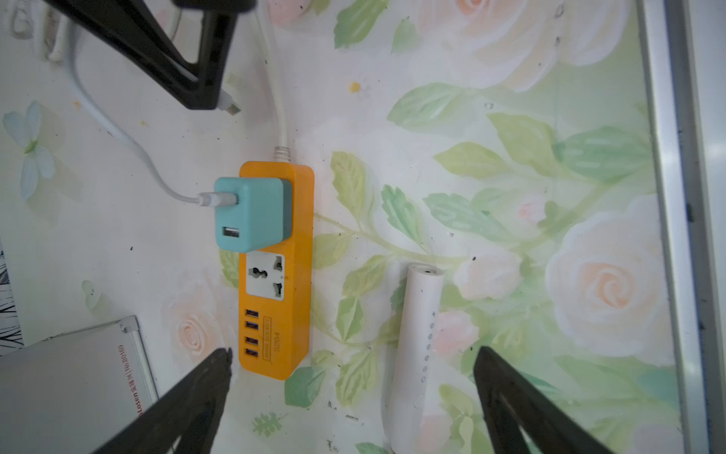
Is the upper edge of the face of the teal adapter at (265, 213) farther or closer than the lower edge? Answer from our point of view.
closer

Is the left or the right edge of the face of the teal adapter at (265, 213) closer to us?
left

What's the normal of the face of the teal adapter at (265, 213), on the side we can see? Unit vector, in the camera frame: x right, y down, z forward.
x=0.93, y=0.13, z=-0.35

